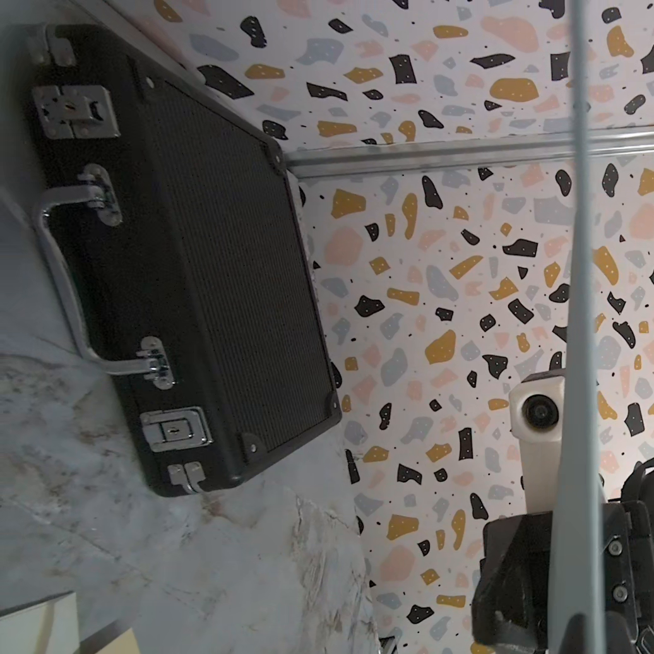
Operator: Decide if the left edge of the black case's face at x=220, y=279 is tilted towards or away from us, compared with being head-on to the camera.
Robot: towards
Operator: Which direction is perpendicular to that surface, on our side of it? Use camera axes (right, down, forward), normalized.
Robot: x=0.91, y=-0.14, z=-0.40
